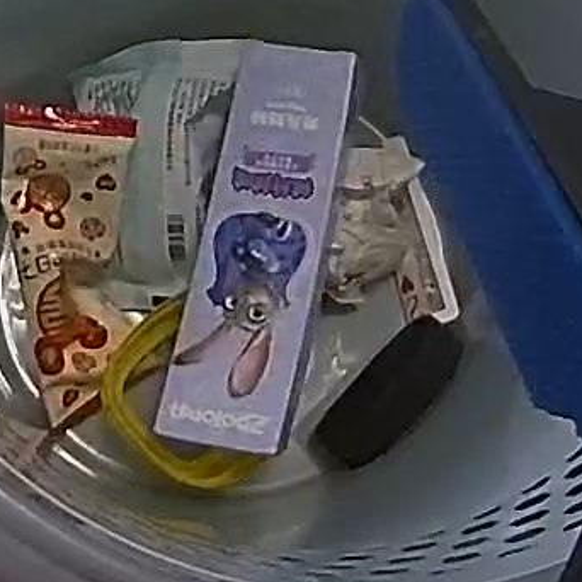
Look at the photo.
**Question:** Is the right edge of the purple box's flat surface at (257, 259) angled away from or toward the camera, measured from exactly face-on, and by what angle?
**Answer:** toward the camera by 7 deg

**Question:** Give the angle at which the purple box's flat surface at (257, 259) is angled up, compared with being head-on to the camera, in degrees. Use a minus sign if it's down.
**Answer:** 7

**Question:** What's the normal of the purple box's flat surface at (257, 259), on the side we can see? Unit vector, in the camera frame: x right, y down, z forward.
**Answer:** [-0.09, -0.09, -0.99]

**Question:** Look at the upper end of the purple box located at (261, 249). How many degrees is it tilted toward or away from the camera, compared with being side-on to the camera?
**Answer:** away from the camera by 6 deg

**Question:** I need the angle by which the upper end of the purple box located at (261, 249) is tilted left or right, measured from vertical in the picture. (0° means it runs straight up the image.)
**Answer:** right by 11 deg

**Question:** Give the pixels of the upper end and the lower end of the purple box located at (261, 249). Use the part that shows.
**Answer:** (297, 45) and (217, 449)

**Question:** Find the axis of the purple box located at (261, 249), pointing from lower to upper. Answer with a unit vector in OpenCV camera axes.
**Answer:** [0.17, -0.98, 0.06]

